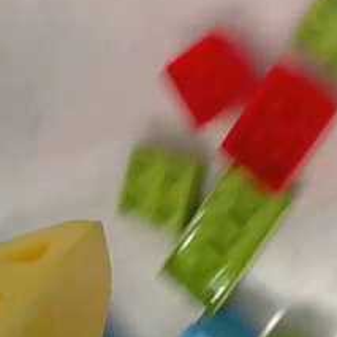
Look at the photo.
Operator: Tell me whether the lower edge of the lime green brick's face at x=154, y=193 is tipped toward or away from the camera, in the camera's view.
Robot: away from the camera
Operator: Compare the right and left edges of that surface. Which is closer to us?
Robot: the right edge
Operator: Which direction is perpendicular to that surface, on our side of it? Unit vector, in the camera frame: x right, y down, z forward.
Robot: [-0.42, 0.16, -0.89]
